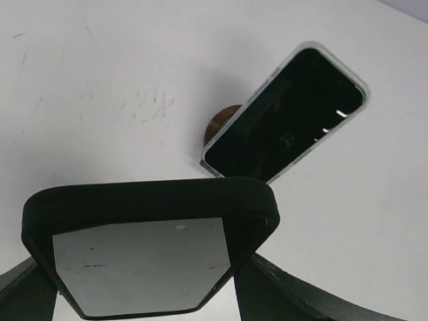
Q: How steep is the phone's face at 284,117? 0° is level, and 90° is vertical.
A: 52 deg
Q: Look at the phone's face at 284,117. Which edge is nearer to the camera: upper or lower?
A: Upper
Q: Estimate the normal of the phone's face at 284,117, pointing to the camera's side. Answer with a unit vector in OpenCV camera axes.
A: [-0.22, 0.49, -0.84]
